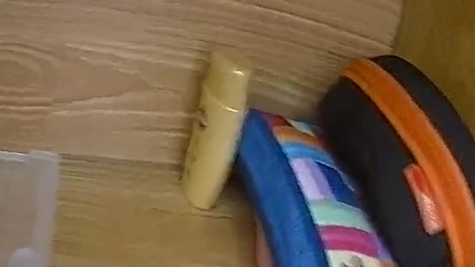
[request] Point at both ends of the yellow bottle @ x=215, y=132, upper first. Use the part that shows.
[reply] x=230, y=55 and x=195, y=208
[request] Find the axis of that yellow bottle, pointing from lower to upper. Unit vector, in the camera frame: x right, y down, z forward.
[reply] [0.26, -0.87, -0.41]
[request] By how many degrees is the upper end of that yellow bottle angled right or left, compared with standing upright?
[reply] Left by 2 degrees
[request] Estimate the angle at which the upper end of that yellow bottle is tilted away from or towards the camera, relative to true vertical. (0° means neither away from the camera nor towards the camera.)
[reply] Away by 1 degree
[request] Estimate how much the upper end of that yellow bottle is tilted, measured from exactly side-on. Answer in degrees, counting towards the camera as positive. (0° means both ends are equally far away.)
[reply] 25
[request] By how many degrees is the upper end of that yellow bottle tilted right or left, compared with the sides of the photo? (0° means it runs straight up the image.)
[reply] Right by 13 degrees
